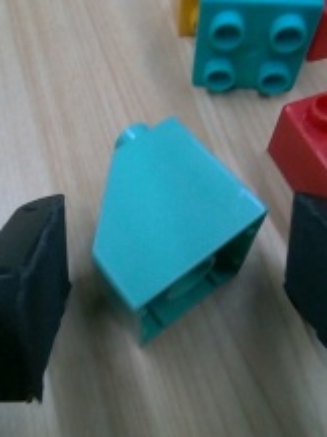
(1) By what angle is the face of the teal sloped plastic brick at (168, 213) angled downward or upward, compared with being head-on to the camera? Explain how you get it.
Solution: Normal (right, down, forward): [0.00, -0.45, -0.89]
Result: up by 27°
